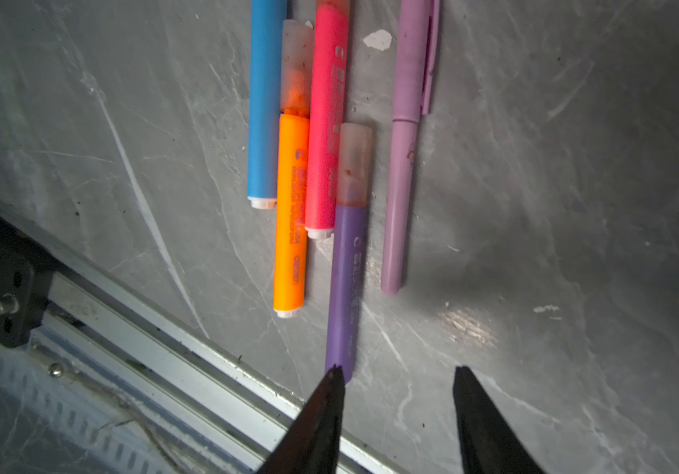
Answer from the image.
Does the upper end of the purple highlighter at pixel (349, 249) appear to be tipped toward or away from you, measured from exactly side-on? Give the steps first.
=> Ends: upper (360, 124); lower (338, 382)
Axis, lower to upper (right, down, forward): x=0.08, y=-0.97, z=-0.23
Result: Toward.
